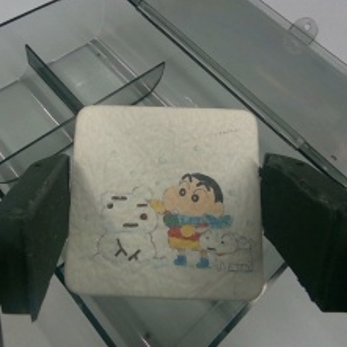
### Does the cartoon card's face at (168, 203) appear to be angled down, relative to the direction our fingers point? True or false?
False.

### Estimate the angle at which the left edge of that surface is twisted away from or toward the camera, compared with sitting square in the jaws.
3° away.

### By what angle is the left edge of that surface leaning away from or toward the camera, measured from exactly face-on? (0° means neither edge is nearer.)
2° toward.

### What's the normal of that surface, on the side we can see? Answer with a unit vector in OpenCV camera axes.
x=0.05, y=-0.21, z=-0.98

